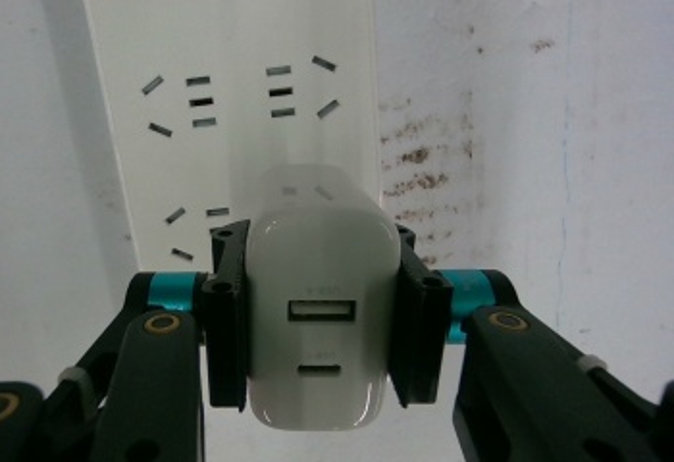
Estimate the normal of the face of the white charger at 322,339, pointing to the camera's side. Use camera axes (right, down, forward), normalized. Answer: (0.18, 0.27, -0.94)
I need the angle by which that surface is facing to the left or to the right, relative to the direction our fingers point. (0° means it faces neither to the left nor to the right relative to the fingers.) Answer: 1 degree to the right
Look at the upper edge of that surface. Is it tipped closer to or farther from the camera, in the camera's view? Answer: closer to the camera
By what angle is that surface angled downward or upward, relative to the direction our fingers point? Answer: 2 degrees upward
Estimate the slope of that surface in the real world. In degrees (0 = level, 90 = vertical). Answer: 2 degrees
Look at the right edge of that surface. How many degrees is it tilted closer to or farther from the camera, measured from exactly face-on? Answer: 9 degrees farther from the camera
